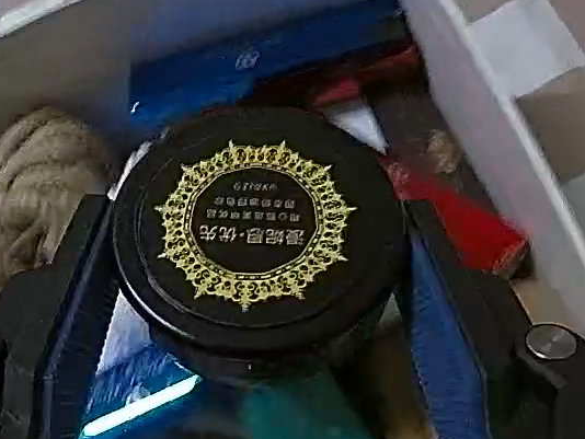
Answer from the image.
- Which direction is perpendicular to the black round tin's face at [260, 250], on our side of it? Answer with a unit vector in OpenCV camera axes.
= x=0.10, y=-0.42, z=-0.90
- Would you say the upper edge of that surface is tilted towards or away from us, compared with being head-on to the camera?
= away
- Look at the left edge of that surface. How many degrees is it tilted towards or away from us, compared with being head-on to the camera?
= 4 deg towards
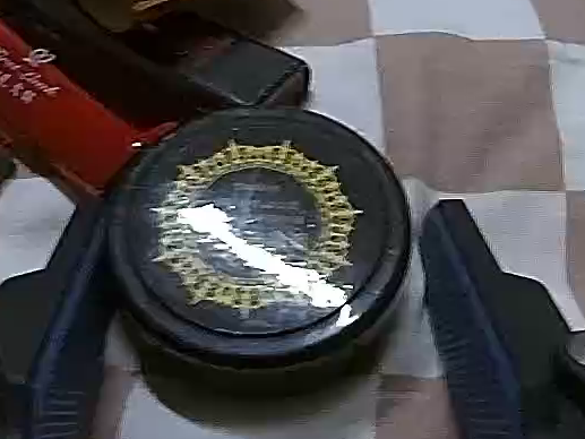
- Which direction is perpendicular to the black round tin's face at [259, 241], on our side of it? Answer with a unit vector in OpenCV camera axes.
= x=-0.01, y=-0.47, z=-0.88
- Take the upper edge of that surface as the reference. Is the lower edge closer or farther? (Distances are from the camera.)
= closer
